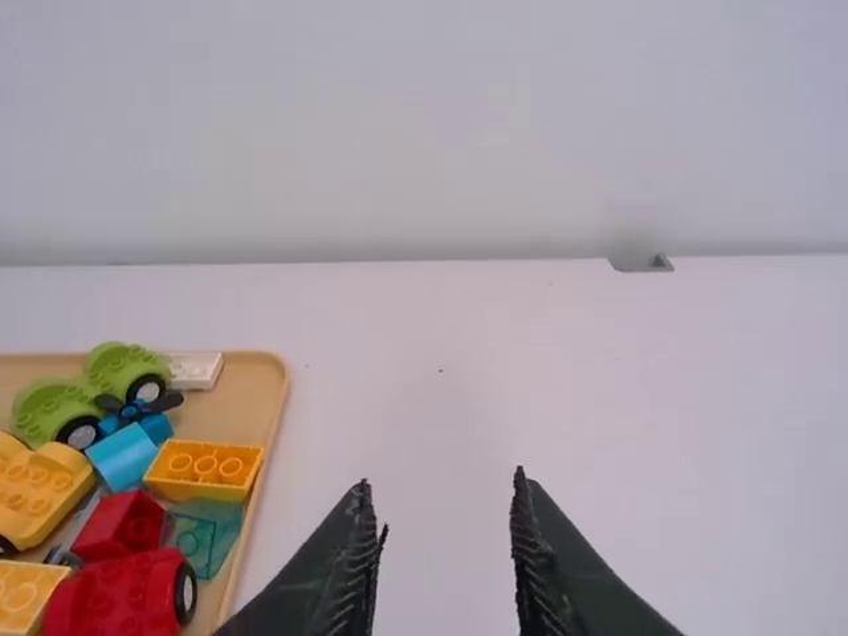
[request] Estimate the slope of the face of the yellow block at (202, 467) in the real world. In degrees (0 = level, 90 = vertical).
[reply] 2 degrees
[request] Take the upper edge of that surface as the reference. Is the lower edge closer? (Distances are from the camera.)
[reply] Yes
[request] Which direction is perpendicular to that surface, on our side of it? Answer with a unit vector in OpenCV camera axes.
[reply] (0.03, -0.80, -0.60)
